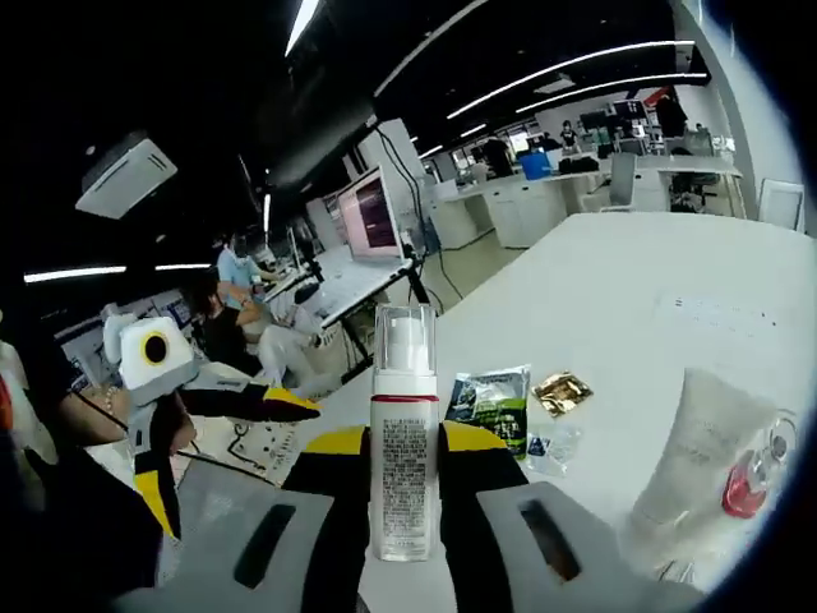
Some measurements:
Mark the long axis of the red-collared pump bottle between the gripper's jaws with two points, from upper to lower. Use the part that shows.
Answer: [404, 305] and [405, 561]
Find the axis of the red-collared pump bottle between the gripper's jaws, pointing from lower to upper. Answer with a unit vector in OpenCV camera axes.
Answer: x=-0.01, y=-0.94, z=0.34
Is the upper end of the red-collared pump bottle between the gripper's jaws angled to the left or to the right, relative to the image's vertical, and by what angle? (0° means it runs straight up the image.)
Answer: 0°.
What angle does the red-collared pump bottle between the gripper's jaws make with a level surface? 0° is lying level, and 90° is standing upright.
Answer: 42°.
